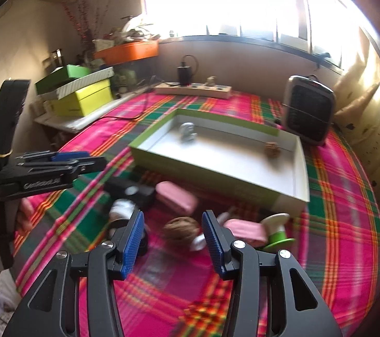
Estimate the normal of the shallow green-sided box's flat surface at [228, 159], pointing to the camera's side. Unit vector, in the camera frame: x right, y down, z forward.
[-0.04, -0.71, -0.70]

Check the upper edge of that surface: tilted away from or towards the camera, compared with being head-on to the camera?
away

